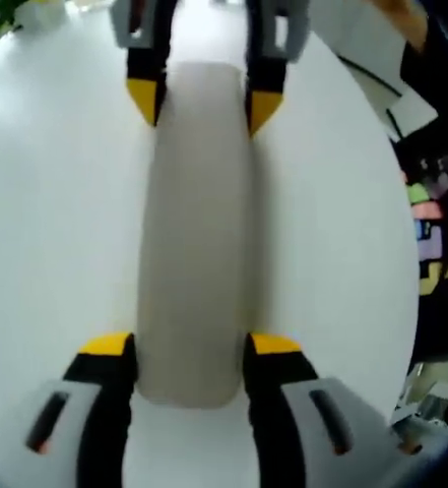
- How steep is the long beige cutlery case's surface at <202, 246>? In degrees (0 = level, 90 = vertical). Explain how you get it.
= Normal (right, down, forward): x=0.16, y=-0.10, z=-0.98
Up: x=0.15, y=-0.15, z=-0.98
Result: 3 degrees
